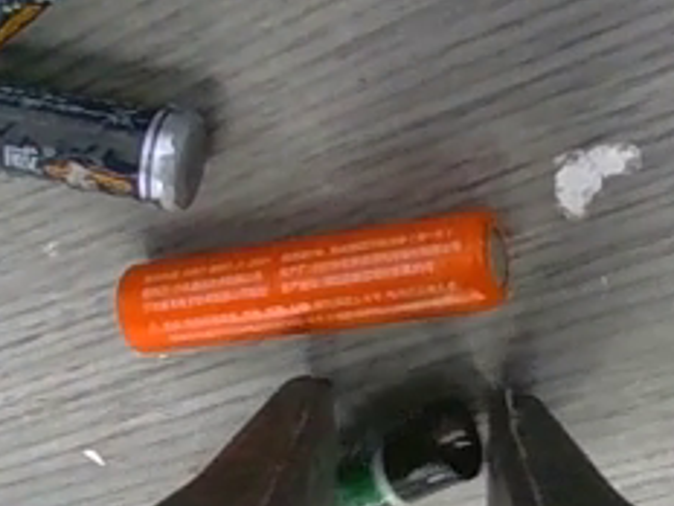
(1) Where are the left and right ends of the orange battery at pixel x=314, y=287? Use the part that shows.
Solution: x=117, y=316 and x=506, y=258
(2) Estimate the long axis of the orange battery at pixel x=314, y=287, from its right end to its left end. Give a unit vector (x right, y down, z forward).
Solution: x=-0.91, y=0.14, z=0.39
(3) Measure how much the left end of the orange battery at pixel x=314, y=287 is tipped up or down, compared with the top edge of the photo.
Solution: 9 degrees down
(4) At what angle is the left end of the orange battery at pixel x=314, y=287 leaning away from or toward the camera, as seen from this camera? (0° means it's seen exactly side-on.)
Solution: 25 degrees away
